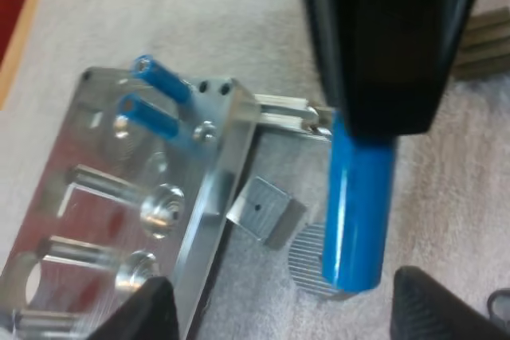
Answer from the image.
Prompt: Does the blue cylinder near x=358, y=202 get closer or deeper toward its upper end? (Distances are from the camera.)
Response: closer

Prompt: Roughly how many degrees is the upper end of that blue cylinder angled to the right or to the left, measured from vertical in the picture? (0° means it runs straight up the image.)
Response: to the right by 4°

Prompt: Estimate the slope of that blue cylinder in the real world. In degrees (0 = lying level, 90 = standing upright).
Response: 38°

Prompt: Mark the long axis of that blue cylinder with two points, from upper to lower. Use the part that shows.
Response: x=364, y=115 and x=352, y=292

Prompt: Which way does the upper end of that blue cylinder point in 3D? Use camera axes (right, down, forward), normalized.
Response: x=-0.02, y=-0.91, z=-0.42

